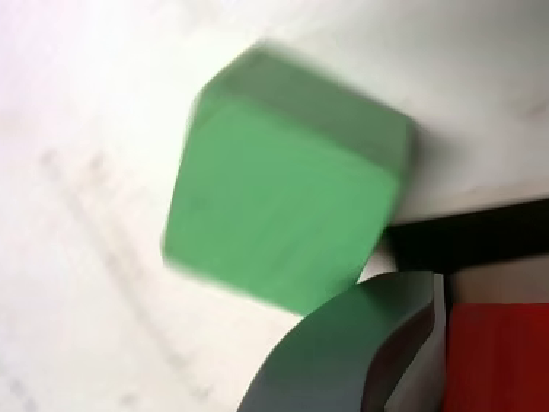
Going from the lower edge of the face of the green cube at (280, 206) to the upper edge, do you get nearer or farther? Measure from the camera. nearer
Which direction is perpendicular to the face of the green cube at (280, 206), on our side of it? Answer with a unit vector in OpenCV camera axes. x=-0.20, y=0.36, z=-0.91
